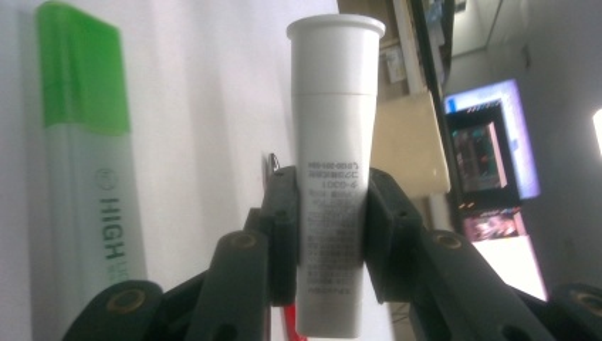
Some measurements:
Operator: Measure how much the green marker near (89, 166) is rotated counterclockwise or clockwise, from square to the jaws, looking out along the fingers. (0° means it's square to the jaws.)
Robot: Counterclockwise by 10 deg.
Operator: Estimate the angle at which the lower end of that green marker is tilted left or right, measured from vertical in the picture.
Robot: Right by 7 deg.
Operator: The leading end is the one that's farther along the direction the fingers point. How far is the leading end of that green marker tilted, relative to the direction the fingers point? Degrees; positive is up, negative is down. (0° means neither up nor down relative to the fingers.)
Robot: 68
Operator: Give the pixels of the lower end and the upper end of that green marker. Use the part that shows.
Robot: (107, 318) and (71, 4)
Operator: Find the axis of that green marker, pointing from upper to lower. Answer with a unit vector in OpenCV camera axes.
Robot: x=0.16, y=0.99, z=-0.06
